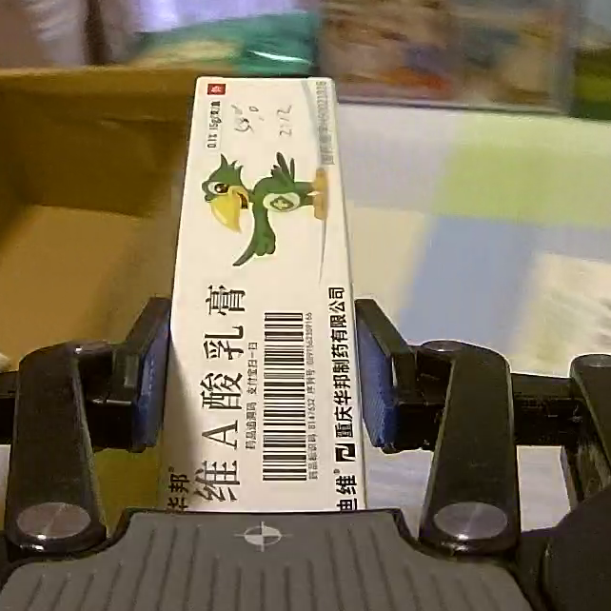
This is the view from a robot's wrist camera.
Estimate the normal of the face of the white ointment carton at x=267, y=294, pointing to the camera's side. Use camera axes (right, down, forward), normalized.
[0.01, -0.51, -0.86]
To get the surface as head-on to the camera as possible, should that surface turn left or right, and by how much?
Turn it 2° right
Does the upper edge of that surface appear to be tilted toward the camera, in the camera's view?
Nope
